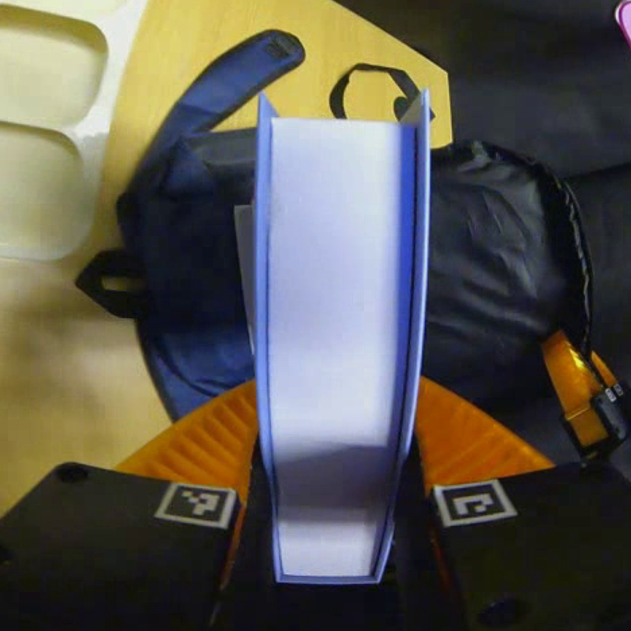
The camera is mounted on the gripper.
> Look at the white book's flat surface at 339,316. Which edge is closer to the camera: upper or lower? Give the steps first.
Normal (right, down, forward): [-0.02, 0.28, -0.96]
Result: The upper edge.
